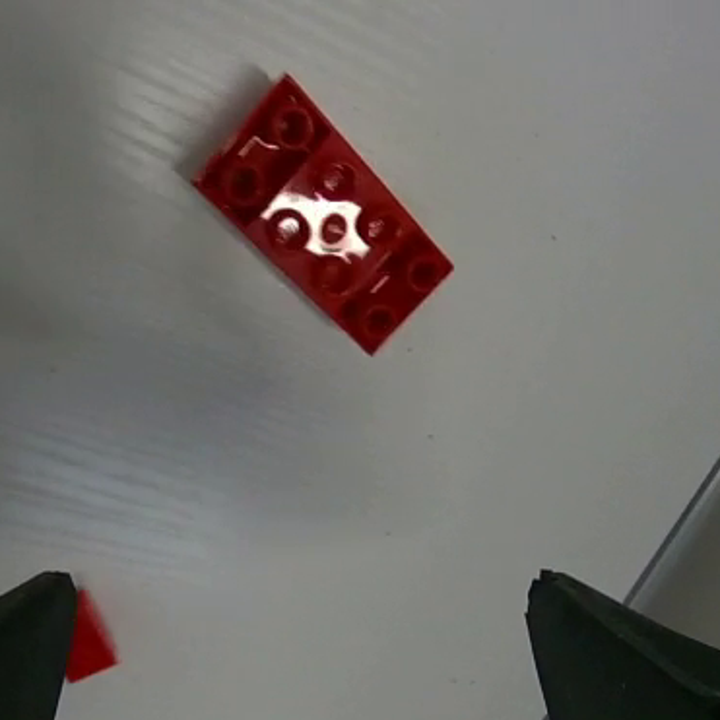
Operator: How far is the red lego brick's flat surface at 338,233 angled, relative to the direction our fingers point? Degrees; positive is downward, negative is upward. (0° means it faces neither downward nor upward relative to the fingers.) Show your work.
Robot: Normal (right, down, forward): [0.26, 0.32, -0.91]
Fingers: [-0.05, -0.65, 0.76]
Result: -21
